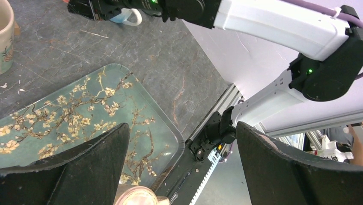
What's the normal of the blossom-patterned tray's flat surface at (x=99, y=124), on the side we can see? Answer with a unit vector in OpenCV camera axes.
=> x=0.60, y=-0.32, z=-0.73
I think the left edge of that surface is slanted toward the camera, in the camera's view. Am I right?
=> yes
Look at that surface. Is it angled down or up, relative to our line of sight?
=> up
